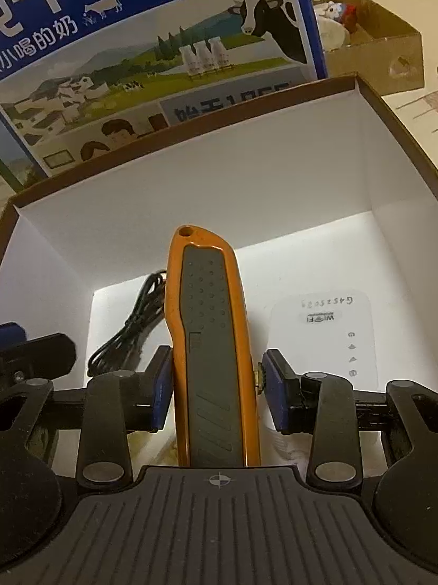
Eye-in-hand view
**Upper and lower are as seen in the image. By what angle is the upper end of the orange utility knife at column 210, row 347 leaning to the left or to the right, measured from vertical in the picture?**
to the left by 5°

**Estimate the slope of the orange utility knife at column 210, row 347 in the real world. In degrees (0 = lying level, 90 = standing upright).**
1°

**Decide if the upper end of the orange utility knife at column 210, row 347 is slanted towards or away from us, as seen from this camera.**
away from us

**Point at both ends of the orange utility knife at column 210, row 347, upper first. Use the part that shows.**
column 199, row 224 and column 222, row 470

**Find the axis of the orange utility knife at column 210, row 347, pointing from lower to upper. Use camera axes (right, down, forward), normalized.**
x=-0.09, y=-0.82, z=0.57

